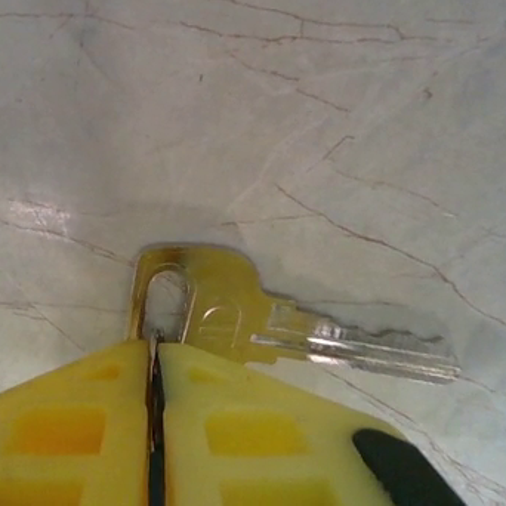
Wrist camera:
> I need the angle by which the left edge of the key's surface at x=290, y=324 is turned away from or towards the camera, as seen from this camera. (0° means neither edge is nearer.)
6 deg towards the camera
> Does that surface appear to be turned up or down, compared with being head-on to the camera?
down
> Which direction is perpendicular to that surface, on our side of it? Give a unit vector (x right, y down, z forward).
(0.05, 0.46, -0.89)
